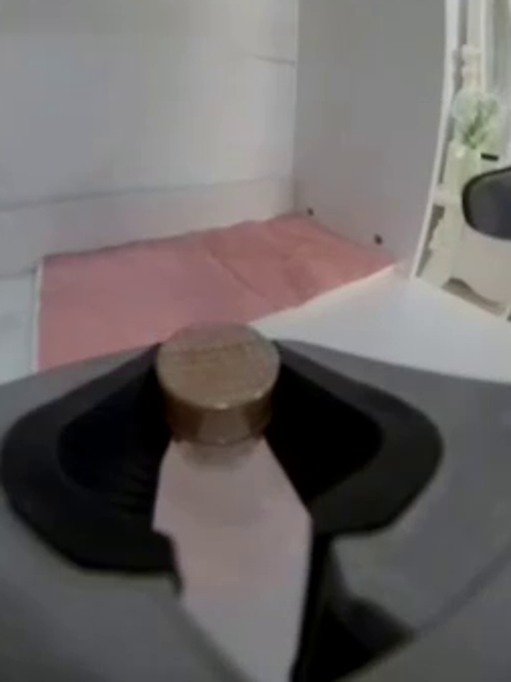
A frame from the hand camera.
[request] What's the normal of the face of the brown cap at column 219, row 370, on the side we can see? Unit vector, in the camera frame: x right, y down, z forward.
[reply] x=0.15, y=-0.64, z=-0.76
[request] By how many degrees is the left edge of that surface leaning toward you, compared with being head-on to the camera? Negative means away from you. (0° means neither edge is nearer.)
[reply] 6
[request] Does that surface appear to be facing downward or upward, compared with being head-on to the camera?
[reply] upward
